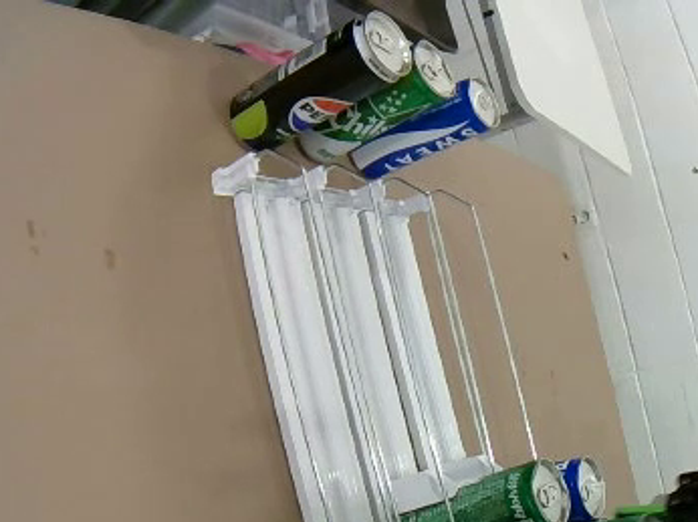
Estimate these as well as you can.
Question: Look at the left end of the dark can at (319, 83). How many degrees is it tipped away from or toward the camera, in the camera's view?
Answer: away by 30 degrees

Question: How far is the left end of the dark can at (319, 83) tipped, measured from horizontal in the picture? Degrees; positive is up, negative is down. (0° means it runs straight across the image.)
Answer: -29

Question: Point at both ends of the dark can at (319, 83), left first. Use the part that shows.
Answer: (235, 133) and (406, 38)

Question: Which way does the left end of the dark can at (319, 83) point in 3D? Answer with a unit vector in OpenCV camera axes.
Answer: x=-0.77, y=0.31, z=0.55

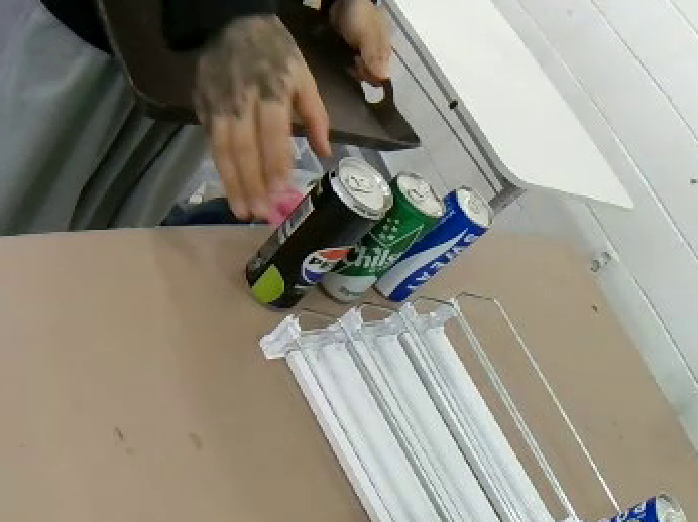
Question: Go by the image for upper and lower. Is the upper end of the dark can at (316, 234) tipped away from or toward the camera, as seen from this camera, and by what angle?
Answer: toward by 31 degrees

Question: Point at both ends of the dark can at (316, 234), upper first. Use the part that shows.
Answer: (379, 173) and (256, 298)

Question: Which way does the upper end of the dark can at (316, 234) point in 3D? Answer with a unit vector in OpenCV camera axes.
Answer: x=0.63, y=-0.60, z=-0.50

